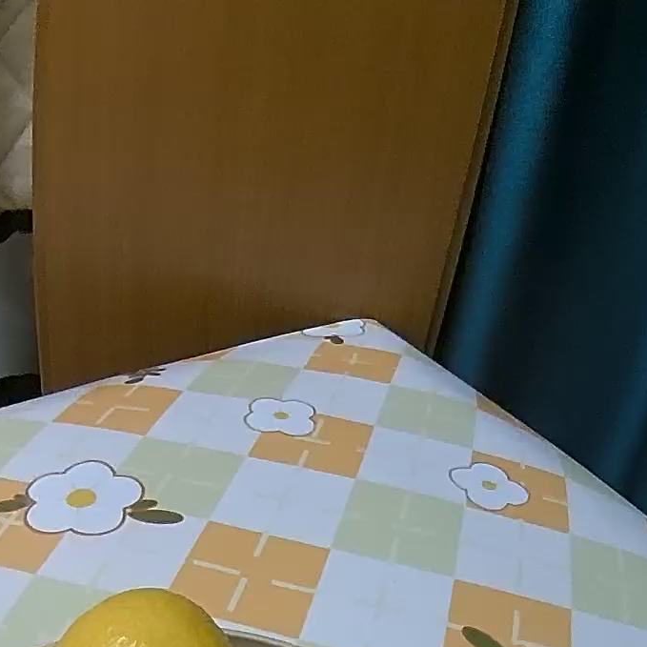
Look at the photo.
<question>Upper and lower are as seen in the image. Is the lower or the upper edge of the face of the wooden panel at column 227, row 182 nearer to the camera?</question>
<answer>the upper edge</answer>
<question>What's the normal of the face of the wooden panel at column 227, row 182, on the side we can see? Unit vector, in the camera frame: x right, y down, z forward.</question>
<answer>x=0.10, y=0.41, z=-0.90</answer>
